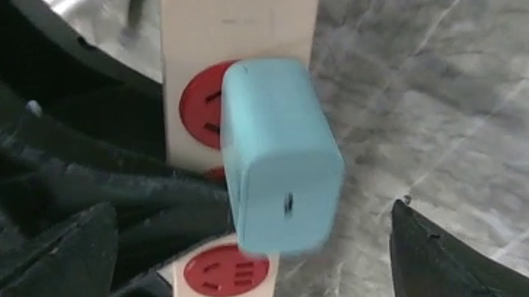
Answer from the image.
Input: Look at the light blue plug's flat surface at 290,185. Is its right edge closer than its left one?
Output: No
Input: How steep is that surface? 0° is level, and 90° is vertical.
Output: 53 degrees
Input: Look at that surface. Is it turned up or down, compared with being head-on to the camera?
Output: Down
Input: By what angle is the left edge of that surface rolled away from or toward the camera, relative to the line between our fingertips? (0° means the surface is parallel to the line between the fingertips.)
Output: 9 degrees toward
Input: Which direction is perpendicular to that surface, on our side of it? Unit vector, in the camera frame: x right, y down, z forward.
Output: [0.14, 0.65, -0.75]
